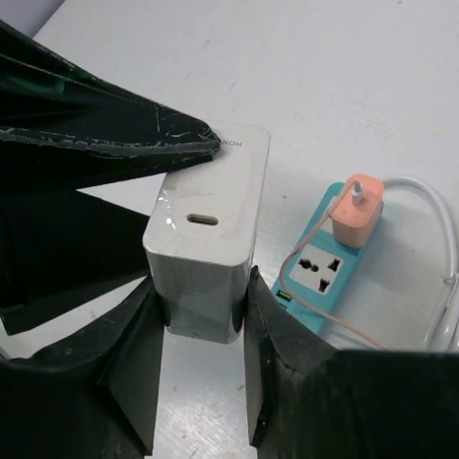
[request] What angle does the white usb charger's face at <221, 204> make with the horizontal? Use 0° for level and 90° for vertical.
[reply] 19 deg
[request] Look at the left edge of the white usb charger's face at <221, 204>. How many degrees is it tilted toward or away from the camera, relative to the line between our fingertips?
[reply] 0 deg
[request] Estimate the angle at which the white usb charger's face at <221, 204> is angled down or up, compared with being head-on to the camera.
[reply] Up by 39 deg
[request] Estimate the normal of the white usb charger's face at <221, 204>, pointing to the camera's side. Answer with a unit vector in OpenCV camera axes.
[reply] x=0.01, y=-0.58, z=-0.81
